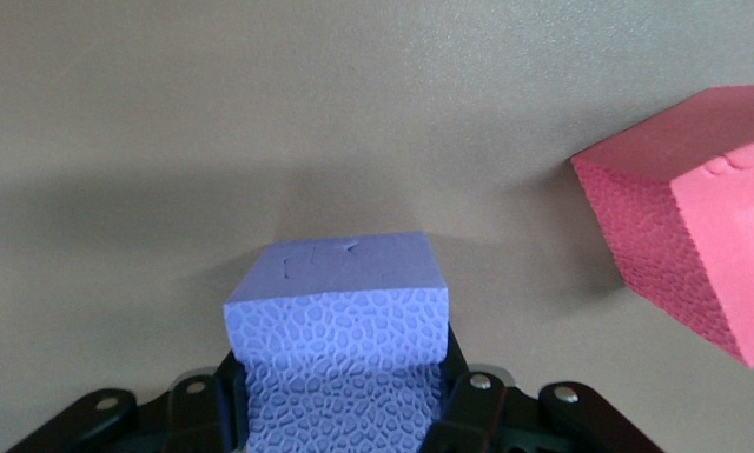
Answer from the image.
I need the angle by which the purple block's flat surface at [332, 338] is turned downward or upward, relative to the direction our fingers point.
0 degrees
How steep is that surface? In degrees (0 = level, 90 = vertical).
1 degree
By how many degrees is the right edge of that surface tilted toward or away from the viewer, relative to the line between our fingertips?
0 degrees
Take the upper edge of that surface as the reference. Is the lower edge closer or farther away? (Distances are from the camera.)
farther away
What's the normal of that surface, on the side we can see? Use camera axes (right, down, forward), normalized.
x=0.01, y=0.24, z=-0.97
